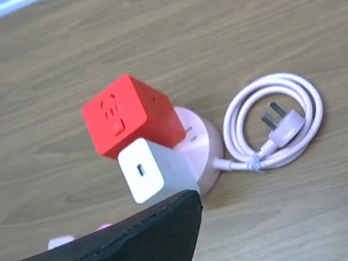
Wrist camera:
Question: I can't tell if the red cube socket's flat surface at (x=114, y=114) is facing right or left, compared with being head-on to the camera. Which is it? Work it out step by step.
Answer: Normal (right, down, forward): [-0.59, -0.26, -0.76]
Result: left

